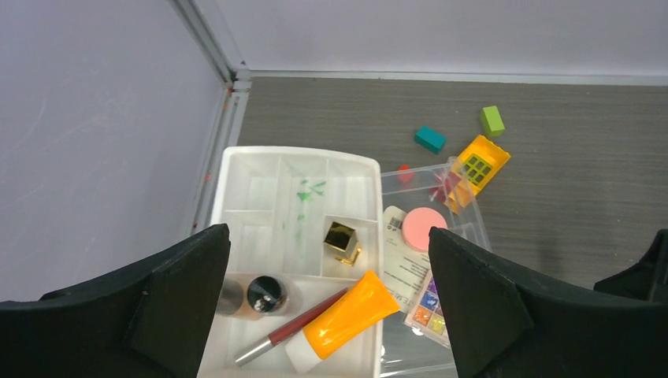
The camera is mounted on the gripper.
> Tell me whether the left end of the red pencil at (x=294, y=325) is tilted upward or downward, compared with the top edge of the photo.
down
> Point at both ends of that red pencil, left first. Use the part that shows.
(x=235, y=363) and (x=348, y=290)
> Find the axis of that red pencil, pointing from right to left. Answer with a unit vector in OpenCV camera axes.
(-0.84, 0.53, -0.08)
